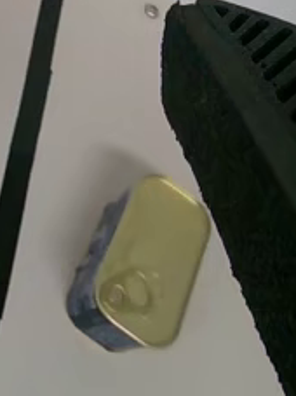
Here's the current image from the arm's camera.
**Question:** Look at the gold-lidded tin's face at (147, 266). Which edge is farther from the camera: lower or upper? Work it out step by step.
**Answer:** Normal (right, down, forward): [0.50, -0.29, -0.82]
Result: Upper.

